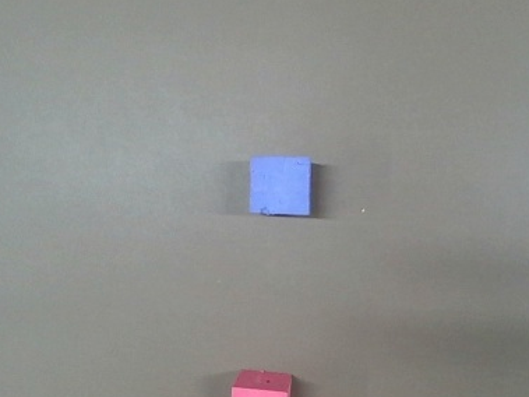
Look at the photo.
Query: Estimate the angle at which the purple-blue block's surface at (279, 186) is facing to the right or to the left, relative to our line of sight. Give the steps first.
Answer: Normal (right, down, forward): [-0.10, -0.01, -1.00]
Result: to the left by 4°
